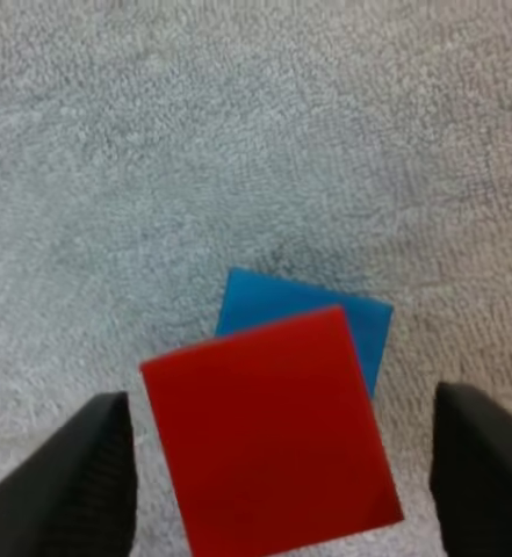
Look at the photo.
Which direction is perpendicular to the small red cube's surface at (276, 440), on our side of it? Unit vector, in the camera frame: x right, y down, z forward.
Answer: (-0.04, -0.05, -1.00)
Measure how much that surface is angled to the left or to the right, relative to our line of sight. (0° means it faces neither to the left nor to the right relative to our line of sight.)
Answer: Left by 1 deg.
